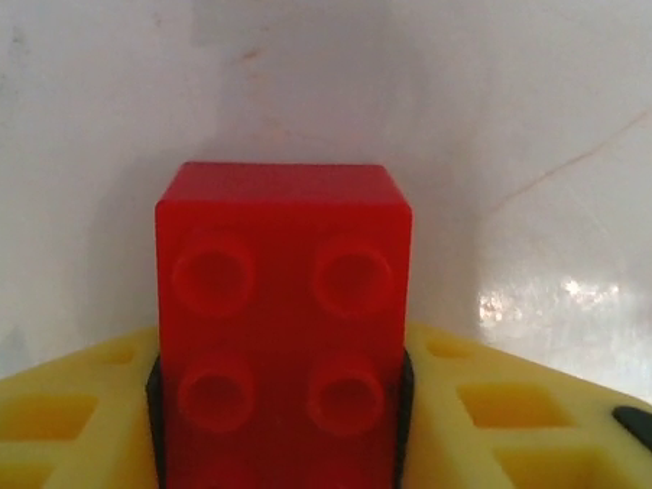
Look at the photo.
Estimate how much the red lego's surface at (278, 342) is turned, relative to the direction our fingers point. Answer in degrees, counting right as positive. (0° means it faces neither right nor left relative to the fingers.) 2
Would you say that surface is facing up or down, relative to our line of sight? down
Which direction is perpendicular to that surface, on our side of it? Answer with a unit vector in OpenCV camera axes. (0.11, 0.36, -0.93)
